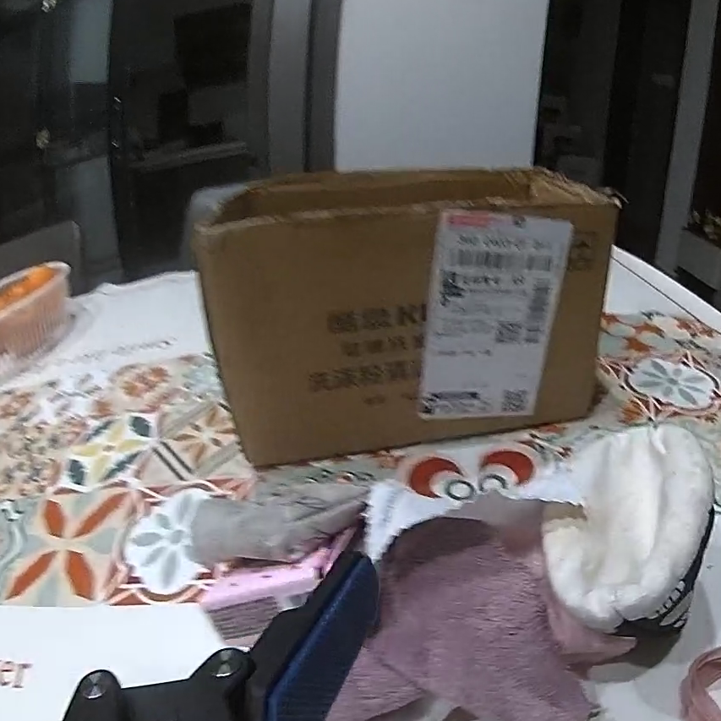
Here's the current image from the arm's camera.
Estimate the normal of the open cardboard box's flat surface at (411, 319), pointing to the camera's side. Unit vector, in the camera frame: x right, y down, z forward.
(0.05, 0.47, -0.88)
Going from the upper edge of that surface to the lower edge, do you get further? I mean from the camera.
yep
